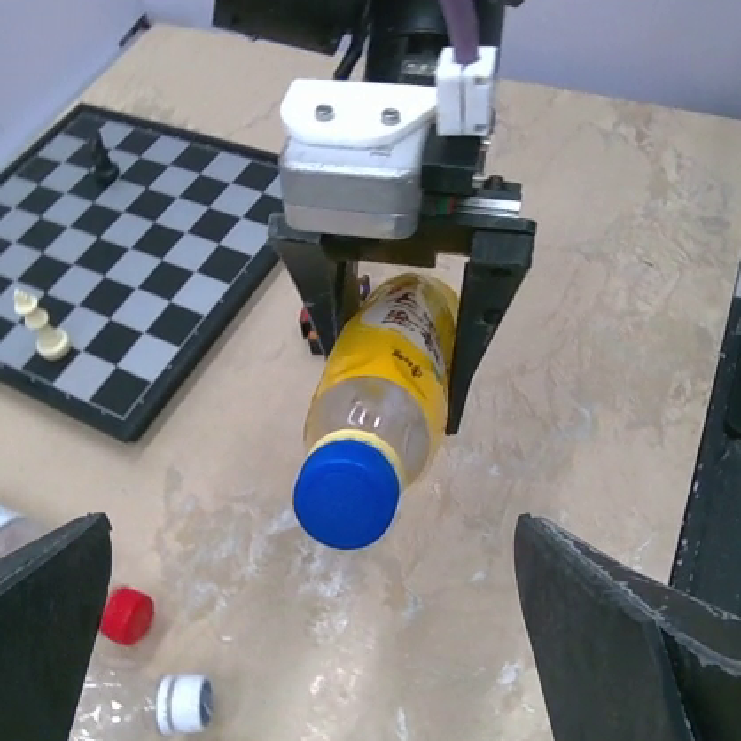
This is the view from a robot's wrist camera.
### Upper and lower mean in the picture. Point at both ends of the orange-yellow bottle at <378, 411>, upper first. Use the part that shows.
<424, 274> and <333, 547>

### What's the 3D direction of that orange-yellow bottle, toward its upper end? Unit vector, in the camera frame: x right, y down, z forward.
[0.19, -0.51, 0.84]

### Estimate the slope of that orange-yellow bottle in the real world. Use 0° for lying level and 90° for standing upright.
22 degrees

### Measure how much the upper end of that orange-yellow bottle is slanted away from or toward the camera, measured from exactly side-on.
57 degrees away from the camera

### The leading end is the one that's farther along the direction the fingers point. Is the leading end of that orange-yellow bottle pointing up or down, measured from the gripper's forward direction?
Down

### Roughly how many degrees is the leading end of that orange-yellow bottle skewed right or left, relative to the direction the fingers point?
14 degrees right

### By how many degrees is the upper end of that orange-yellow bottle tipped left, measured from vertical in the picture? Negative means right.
-18

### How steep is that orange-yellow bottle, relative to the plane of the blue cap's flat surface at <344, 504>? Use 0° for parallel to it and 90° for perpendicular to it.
72 degrees

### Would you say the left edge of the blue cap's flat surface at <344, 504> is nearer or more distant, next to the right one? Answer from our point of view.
More distant

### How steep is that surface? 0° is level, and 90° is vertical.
50 degrees

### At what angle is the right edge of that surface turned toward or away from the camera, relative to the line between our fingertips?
9 degrees toward the camera

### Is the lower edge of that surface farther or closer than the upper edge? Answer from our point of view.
Farther

